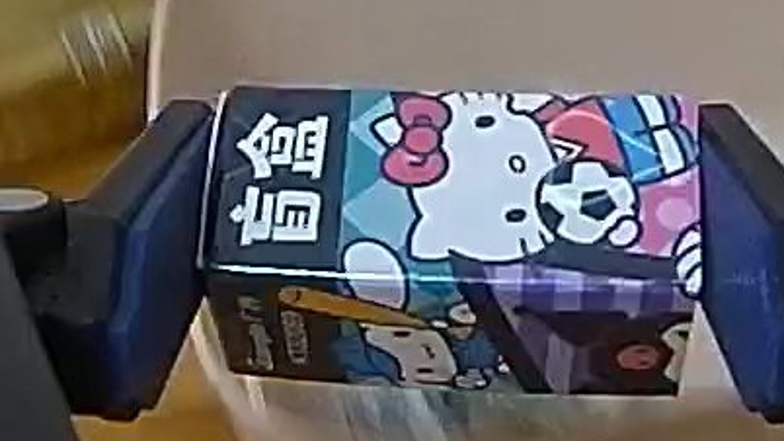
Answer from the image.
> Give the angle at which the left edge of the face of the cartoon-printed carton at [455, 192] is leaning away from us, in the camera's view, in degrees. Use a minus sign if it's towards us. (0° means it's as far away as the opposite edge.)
2
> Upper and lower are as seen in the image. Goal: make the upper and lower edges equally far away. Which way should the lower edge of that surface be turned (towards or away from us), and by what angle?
Turn it 31 degrees away from us
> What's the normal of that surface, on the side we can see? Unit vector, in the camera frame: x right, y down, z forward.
(-0.07, -0.50, -0.86)
